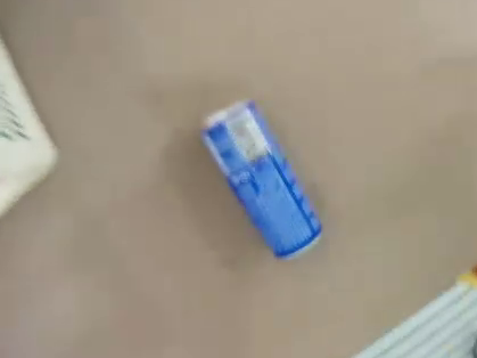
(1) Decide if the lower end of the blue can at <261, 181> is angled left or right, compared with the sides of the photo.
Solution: Right.
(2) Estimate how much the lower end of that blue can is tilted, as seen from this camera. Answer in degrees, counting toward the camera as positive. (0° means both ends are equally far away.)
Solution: -9
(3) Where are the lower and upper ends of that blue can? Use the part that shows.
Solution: <301, 252> and <222, 109>
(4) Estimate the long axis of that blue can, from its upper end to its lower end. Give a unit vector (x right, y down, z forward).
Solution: x=0.50, y=0.86, z=0.12
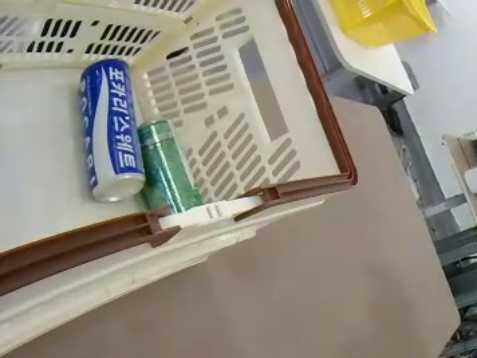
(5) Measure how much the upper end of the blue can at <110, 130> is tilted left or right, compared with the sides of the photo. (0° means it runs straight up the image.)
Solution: Left by 5 degrees.
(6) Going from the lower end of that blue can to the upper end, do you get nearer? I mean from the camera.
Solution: No.
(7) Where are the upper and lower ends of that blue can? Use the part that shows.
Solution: <106, 59> and <119, 201>
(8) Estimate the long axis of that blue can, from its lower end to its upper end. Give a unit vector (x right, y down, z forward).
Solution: x=-0.22, y=-0.93, z=0.30
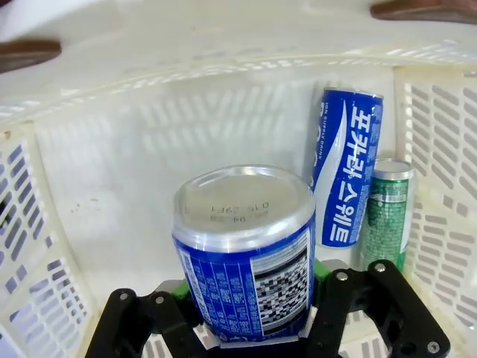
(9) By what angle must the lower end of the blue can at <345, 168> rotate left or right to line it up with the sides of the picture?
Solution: Turn it right by 4 degrees.
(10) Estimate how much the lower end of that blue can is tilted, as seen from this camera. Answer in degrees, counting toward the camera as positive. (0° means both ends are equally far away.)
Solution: -13
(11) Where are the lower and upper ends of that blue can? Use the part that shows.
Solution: <337, 247> and <347, 89>
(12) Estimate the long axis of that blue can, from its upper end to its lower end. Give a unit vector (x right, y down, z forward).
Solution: x=0.03, y=0.97, z=0.26
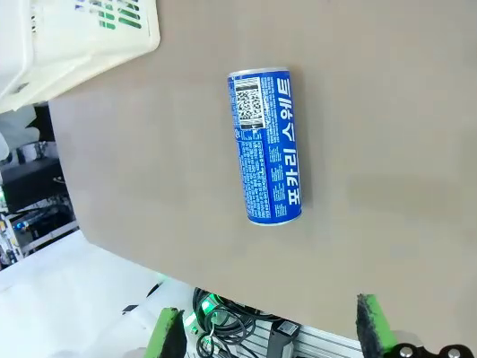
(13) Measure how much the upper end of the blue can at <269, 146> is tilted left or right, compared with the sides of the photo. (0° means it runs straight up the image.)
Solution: Left by 6 degrees.
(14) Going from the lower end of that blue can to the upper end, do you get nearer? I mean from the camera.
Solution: Yes.
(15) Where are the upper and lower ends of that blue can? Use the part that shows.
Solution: <260, 68> and <277, 224>
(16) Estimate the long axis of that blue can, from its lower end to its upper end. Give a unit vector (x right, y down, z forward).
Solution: x=-0.14, y=-0.96, z=-0.23
